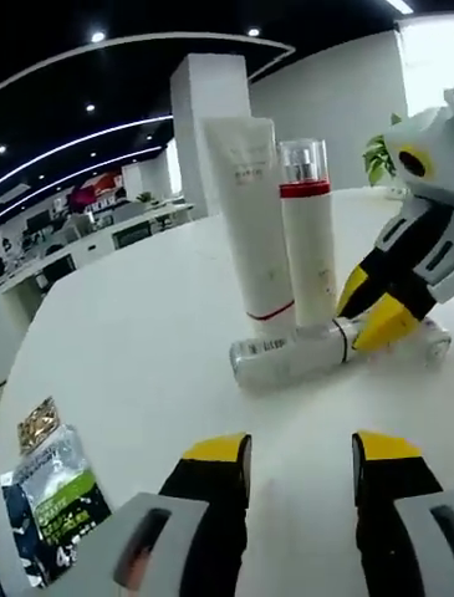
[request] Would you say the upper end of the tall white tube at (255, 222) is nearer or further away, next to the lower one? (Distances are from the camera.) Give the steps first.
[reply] Ends: upper (240, 111); lower (274, 334)
Axis, lower to upper (right, down, forward): x=-0.23, y=-0.90, z=-0.38
Result: Nearer
